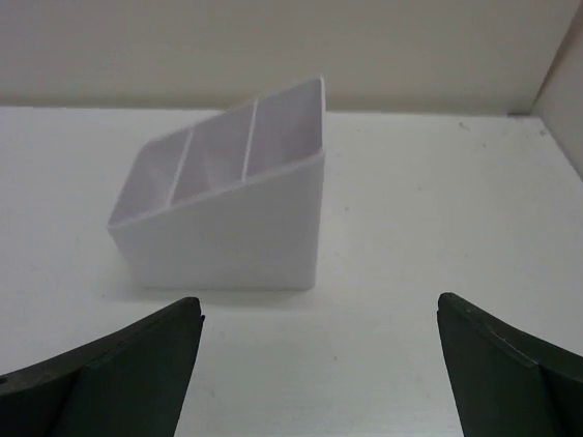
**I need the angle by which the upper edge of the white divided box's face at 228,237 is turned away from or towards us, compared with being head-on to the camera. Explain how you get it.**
Normal (right, down, forward): x=-0.03, y=0.72, z=-0.69
Result: 49° towards

